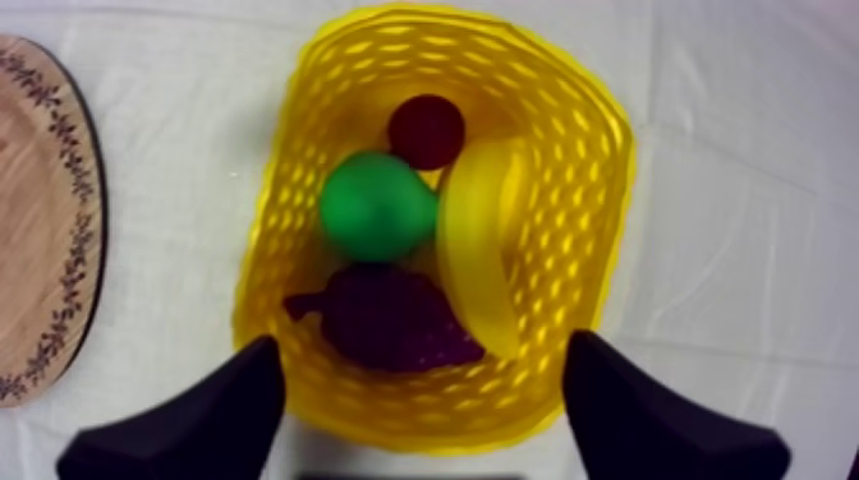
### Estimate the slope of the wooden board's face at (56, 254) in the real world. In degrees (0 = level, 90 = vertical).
8 degrees

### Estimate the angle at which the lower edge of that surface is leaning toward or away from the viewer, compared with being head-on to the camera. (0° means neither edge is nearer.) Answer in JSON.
{"direction": "away", "degrees": 5}

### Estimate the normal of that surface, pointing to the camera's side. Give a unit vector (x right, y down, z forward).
[0.01, 0.03, -1.00]

